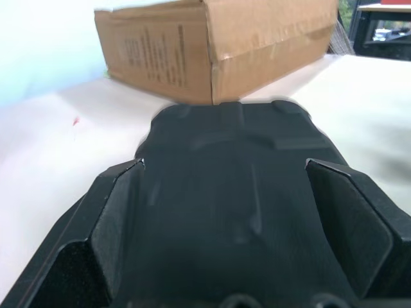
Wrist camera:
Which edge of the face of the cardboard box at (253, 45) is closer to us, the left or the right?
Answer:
Left
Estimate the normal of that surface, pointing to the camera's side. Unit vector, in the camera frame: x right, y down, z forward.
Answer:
(0.73, 0.27, -0.63)
